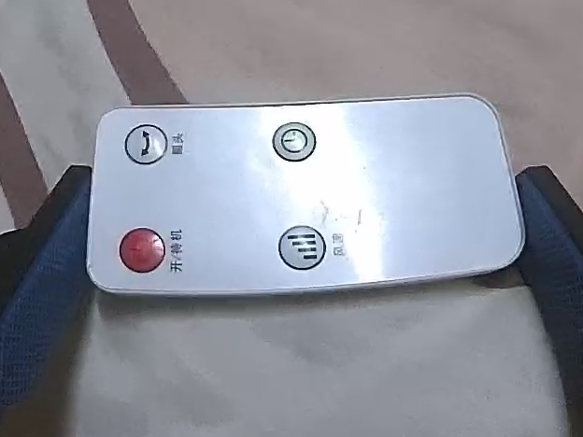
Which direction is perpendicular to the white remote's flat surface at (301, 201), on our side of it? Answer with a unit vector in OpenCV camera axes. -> (0.00, -0.25, -0.97)
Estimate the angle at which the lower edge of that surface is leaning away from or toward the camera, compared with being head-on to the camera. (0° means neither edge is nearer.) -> Toward by 16°.
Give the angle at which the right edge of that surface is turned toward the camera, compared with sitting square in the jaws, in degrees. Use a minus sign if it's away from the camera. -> -1
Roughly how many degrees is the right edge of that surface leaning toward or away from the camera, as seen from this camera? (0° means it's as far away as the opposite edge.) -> Away by 1°.
